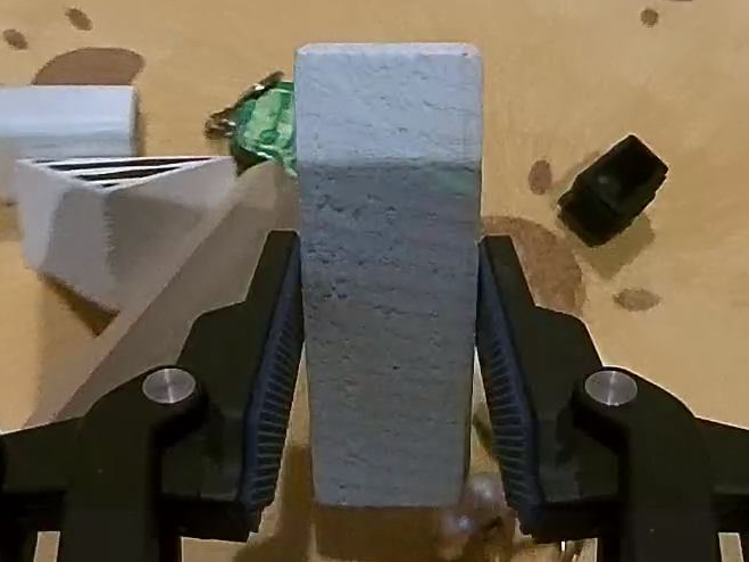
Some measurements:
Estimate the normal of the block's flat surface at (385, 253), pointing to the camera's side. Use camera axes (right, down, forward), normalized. [-0.07, 0.22, -0.97]
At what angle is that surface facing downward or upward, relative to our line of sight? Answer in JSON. {"direction": "down", "degrees": 10}
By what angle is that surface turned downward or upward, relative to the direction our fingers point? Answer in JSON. {"direction": "up", "degrees": 20}
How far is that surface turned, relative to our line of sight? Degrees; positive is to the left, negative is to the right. 3
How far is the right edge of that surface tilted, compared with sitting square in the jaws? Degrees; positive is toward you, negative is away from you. 4
